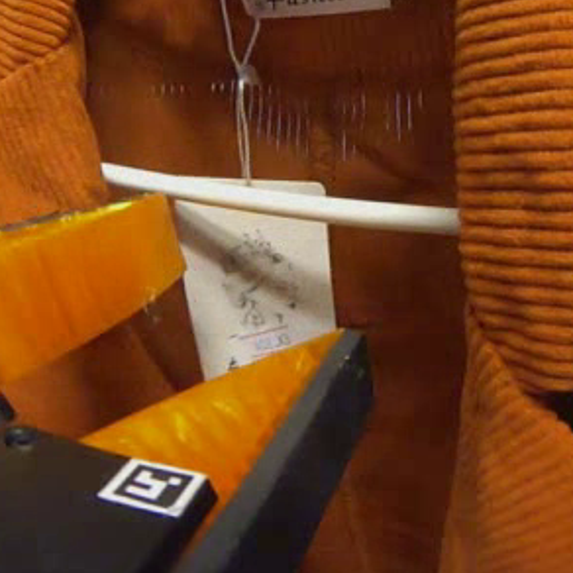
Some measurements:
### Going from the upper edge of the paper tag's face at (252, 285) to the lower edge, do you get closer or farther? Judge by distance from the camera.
farther

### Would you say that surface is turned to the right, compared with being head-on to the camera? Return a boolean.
false

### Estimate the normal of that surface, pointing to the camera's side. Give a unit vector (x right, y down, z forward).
(-0.18, 0.39, -0.90)

